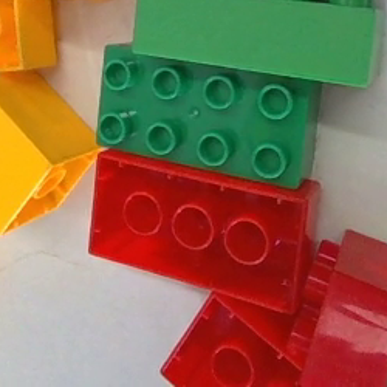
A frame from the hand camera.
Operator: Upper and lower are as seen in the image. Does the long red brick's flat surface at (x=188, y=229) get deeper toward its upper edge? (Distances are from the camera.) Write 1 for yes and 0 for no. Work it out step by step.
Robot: Normal (right, down, forward): (-0.36, 0.21, -0.91)
Result: 0
